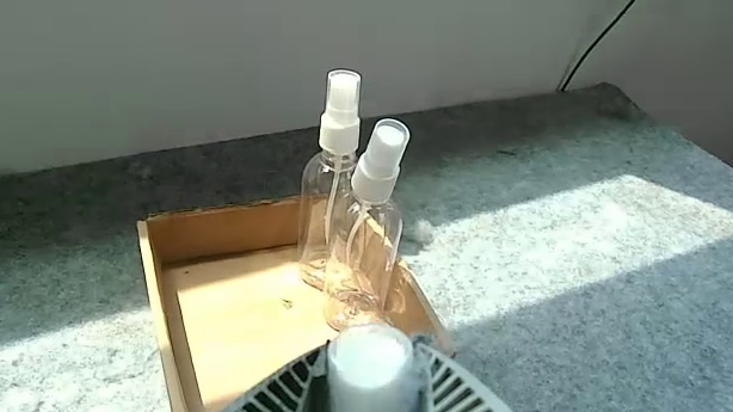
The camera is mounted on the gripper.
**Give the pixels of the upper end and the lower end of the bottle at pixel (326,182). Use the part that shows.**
(351,71) and (303,285)

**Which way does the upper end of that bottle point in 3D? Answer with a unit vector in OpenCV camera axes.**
[0.24, -0.79, -0.56]

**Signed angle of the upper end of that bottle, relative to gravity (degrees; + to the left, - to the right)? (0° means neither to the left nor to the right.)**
-5

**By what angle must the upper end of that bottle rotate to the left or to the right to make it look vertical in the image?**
turn it 13° left

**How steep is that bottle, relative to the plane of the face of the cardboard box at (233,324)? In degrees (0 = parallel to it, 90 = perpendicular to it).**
85°

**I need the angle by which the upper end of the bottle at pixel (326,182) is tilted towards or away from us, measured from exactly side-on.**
34° towards

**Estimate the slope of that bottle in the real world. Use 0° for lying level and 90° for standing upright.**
85°

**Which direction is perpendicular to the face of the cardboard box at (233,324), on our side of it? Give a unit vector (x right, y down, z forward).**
[0.17, -0.79, -0.60]

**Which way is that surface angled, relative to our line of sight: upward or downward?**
up

